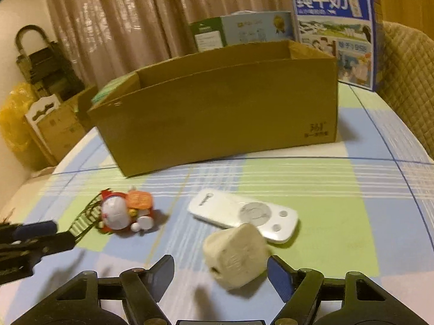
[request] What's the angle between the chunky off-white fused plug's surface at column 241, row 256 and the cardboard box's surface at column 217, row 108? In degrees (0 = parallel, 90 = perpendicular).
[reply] 52 deg.
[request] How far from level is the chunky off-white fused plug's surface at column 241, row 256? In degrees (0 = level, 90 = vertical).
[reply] 59 deg.
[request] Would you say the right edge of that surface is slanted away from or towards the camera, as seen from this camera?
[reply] Away from the camera.
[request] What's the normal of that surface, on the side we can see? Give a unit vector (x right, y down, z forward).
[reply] [0.45, -0.15, -0.88]
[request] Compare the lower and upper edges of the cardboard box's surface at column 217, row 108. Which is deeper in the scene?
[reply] The lower edge.
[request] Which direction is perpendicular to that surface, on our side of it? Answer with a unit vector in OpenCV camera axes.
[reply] [-0.01, 0.60, -0.80]
